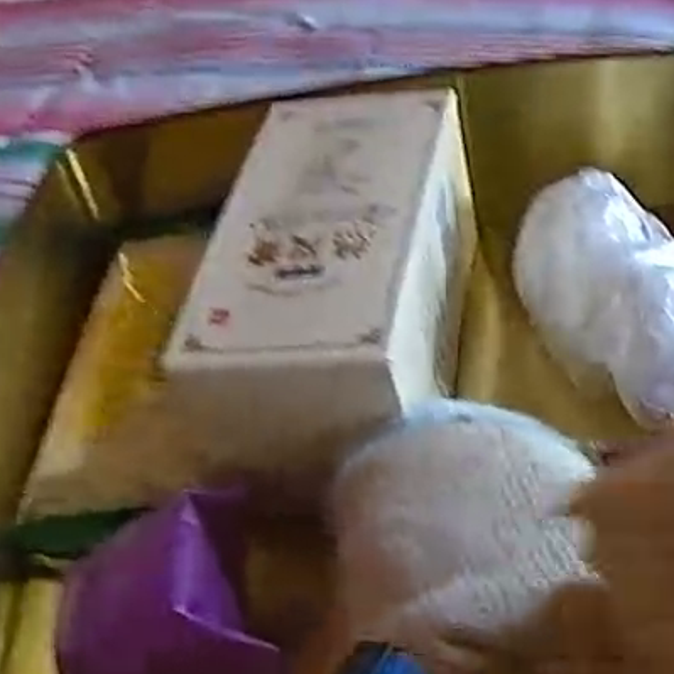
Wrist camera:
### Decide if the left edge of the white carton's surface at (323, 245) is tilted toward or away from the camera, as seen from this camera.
away

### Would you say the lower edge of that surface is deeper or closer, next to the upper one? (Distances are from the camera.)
closer

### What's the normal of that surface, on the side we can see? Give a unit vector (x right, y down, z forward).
[-0.25, -0.69, -0.68]

